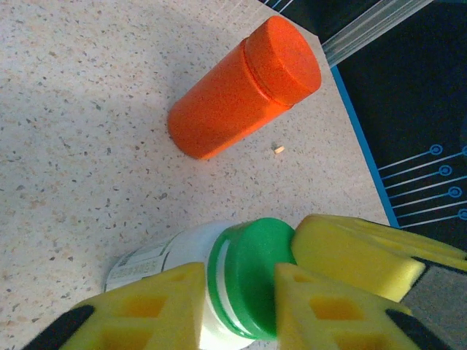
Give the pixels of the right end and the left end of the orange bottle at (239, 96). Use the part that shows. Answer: (306, 42) and (177, 145)
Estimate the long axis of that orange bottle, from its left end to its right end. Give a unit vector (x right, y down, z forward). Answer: (0.66, -0.35, -0.66)
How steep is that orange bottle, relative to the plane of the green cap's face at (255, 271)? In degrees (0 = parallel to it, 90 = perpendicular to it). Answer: 88 degrees.
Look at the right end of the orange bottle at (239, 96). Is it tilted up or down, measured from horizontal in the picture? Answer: Up.
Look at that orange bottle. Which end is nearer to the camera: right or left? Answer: The right end.
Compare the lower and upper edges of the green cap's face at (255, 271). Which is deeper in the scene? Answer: The upper edge.
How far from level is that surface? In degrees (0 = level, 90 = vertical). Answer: 2 degrees.
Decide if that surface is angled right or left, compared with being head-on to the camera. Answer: Right.
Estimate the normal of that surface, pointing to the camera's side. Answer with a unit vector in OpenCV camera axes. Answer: (0.63, -0.35, -0.69)
